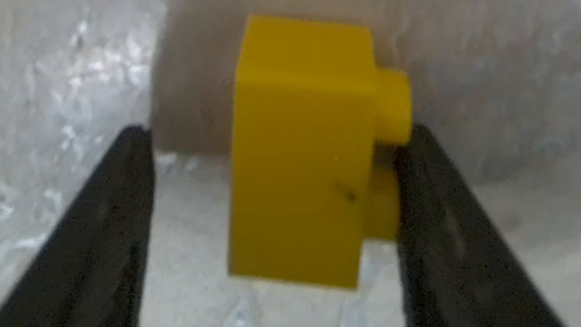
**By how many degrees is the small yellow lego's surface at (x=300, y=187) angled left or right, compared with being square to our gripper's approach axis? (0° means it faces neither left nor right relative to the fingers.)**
5 deg left.

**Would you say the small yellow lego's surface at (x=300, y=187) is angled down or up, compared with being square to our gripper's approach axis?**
Up.

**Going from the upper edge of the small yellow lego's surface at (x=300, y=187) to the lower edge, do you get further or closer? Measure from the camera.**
Further.

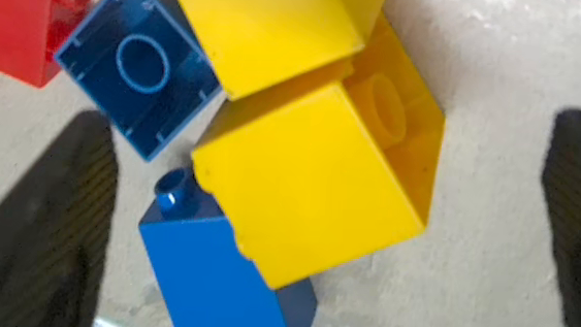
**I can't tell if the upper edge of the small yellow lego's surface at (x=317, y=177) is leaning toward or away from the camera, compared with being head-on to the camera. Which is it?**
Toward.

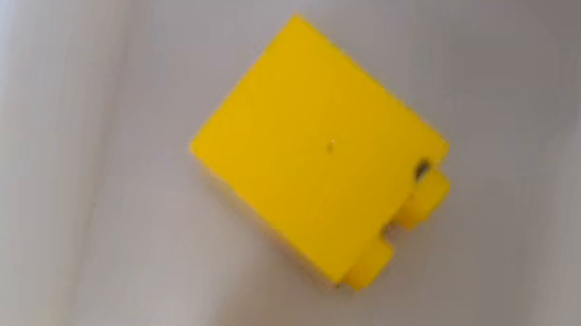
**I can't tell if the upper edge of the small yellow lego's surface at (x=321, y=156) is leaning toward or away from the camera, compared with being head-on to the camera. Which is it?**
Away.

